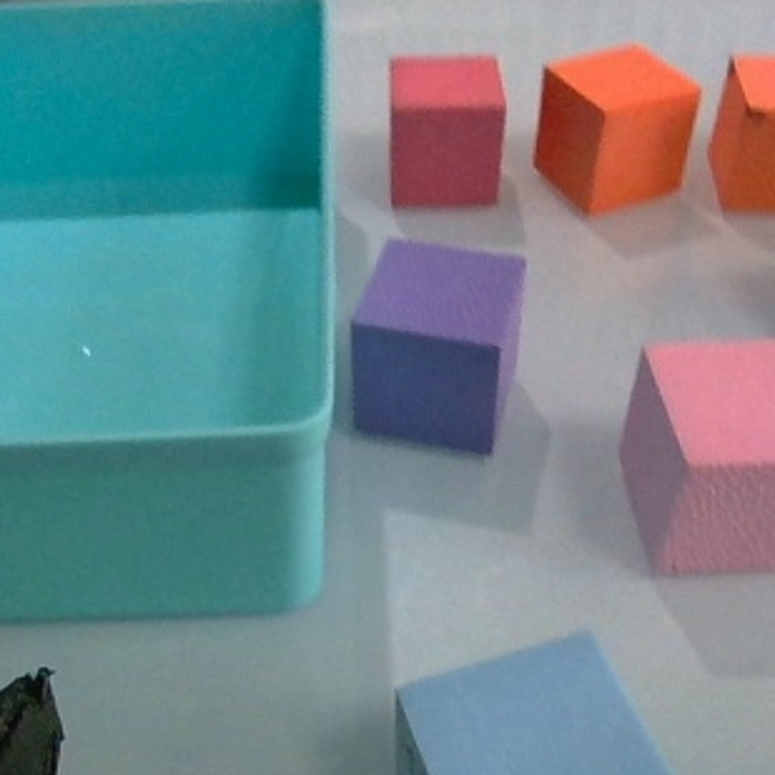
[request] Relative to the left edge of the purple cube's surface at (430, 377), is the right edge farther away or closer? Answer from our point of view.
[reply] Closer.
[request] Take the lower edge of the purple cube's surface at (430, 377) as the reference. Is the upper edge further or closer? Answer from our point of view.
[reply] Closer.
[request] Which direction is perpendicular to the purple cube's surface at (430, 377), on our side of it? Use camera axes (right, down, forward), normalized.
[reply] (-0.24, 0.69, -0.69)
